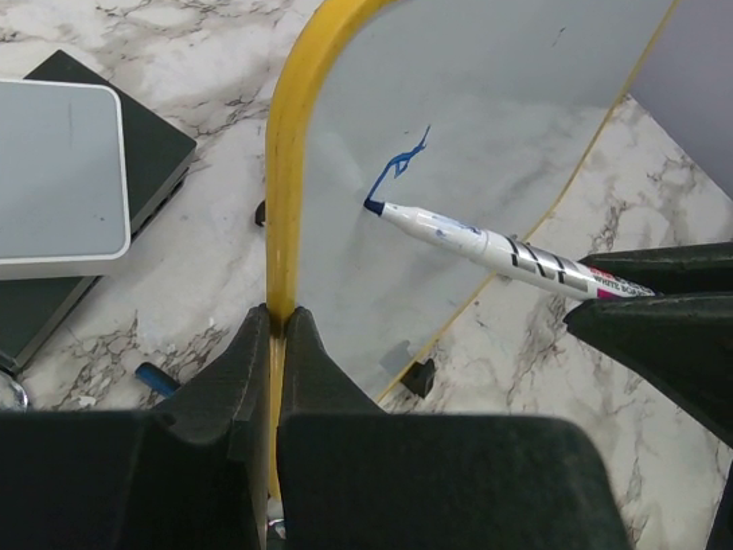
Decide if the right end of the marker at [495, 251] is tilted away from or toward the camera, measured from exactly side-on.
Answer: away from the camera
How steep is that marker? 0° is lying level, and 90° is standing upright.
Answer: 6 degrees
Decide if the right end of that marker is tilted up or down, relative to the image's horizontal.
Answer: down
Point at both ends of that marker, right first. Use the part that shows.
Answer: [648, 307] and [364, 203]
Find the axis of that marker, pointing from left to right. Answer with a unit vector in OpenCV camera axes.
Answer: (0.92, 0.32, 0.23)
